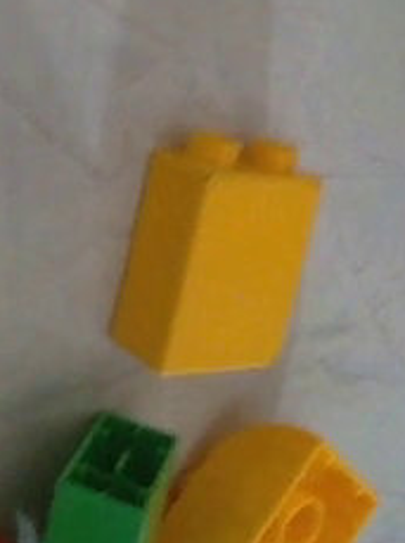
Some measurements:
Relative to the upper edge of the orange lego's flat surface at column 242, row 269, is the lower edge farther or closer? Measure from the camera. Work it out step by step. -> Normal (right, down, forward): [0.67, 0.36, -0.65]
Result: farther
